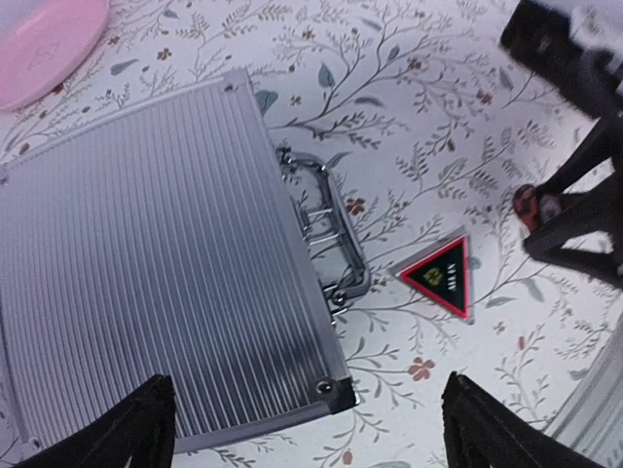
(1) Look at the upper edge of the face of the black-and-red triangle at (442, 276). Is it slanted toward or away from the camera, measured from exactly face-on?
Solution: away from the camera
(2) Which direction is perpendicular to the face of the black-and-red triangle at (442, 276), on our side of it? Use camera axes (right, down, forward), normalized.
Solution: [0.03, -0.30, -0.95]
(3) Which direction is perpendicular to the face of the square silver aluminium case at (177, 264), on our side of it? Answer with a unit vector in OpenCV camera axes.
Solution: [0.05, -0.27, -0.96]
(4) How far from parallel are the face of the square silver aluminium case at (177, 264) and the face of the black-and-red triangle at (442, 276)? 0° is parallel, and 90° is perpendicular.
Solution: 2°
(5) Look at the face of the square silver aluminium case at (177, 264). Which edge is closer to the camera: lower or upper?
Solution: the lower edge
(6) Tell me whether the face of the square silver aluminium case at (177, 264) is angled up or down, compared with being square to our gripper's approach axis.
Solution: up
